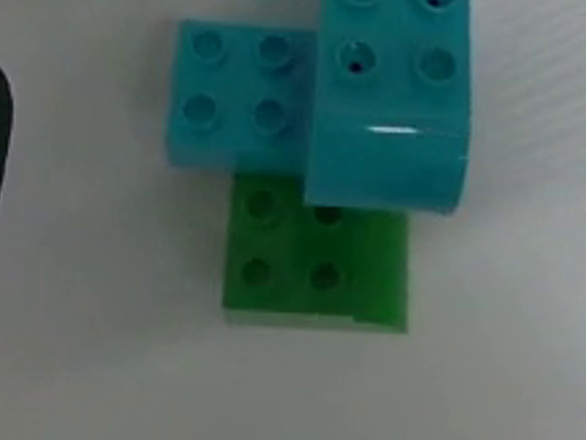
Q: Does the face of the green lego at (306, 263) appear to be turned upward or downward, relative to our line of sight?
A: Down.
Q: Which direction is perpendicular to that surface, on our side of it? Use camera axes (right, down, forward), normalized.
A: (-0.02, 0.23, -0.97)
